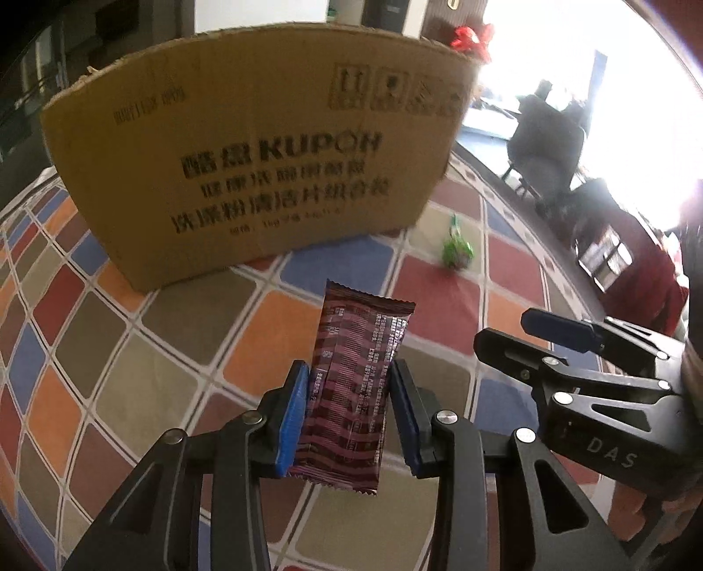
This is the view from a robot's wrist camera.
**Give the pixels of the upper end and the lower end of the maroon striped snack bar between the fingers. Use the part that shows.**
x=373, y=288 and x=329, y=487

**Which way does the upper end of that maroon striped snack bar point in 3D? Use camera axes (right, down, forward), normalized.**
(0.20, -0.88, 0.42)

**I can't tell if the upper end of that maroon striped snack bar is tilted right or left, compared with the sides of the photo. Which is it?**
Right.

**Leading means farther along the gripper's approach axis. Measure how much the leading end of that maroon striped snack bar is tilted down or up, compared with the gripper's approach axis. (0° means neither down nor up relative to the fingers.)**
Up by 52°.

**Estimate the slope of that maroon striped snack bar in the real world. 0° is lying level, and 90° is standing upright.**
10°.

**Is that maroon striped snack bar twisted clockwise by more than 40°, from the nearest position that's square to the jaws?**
No.

